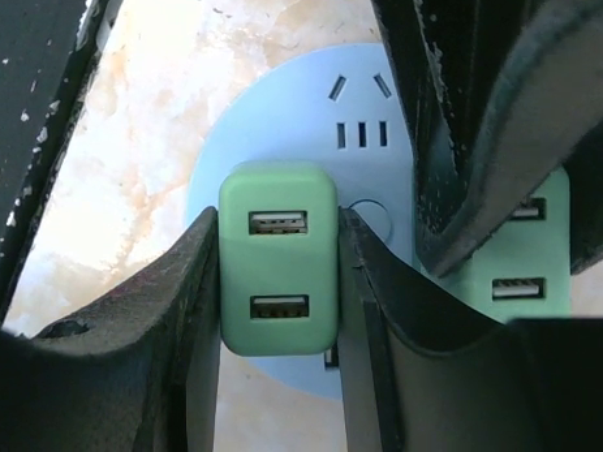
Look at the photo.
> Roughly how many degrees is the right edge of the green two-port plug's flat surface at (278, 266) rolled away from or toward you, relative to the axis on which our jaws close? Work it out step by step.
Normal (right, down, forward): x=0.07, y=0.13, z=-0.99
Line between the fingertips: x=1.00, y=0.00, z=0.01
Result: away from me by 3 degrees
